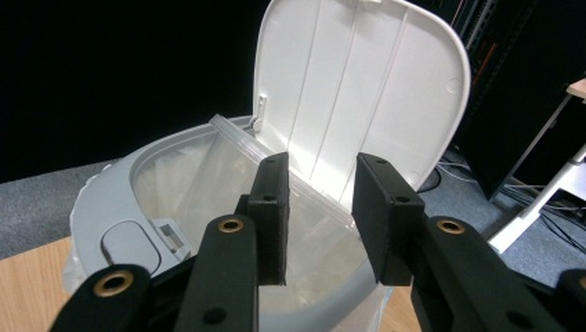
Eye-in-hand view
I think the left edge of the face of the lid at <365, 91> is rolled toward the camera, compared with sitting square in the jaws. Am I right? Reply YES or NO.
NO
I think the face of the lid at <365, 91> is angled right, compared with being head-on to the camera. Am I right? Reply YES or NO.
NO
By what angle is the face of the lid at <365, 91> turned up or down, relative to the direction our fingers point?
4° down
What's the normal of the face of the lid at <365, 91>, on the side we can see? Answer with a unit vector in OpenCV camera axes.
x=-0.70, y=0.27, z=-0.66
